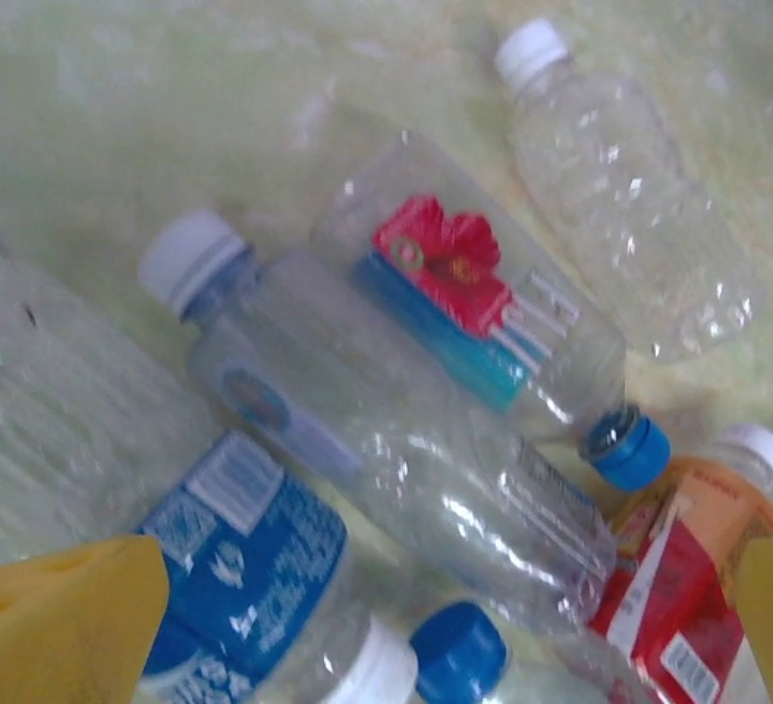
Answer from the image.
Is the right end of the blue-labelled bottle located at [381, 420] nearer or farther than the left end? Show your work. Ends: right [603, 600]; left [158, 238]
Axis, left to right (right, down, forward): (0.76, 0.64, 0.07)
Result: Farther
